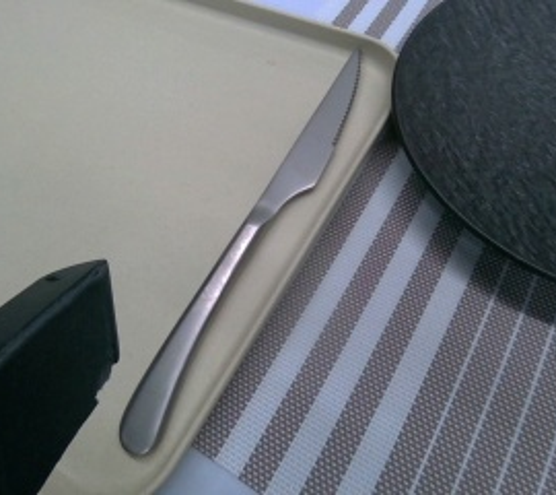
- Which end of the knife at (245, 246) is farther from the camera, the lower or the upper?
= Upper
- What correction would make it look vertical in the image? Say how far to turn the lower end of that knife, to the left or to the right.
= Turn it 33° right
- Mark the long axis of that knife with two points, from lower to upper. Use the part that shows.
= (115, 444) and (368, 58)
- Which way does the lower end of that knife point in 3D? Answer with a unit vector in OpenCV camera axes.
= x=-0.50, y=0.80, z=-0.33
